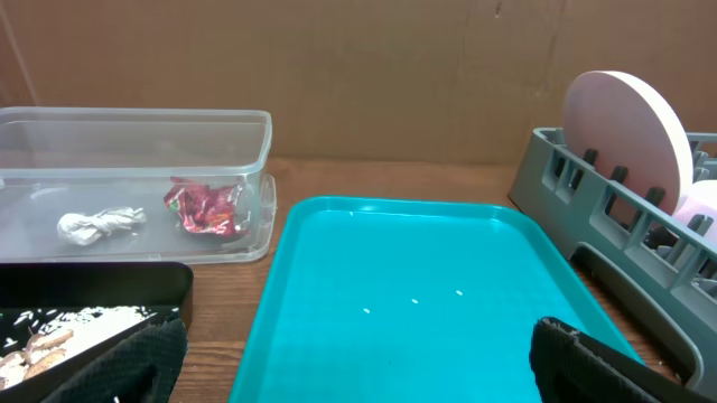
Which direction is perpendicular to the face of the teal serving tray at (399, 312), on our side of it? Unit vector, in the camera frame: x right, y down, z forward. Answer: (0.06, -0.86, -0.50)
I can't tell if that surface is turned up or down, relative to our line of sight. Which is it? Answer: Up
